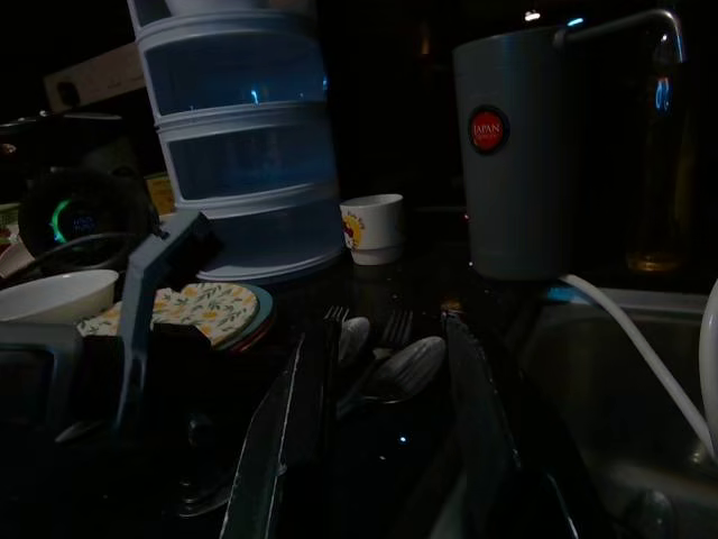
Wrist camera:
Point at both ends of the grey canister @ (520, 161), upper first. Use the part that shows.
(515, 31) and (523, 280)
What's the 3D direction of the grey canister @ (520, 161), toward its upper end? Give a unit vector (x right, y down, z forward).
[-0.15, -0.92, -0.36]
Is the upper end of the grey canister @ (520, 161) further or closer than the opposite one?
closer
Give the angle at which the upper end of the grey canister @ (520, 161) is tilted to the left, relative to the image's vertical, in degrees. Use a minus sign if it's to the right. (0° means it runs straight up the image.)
2
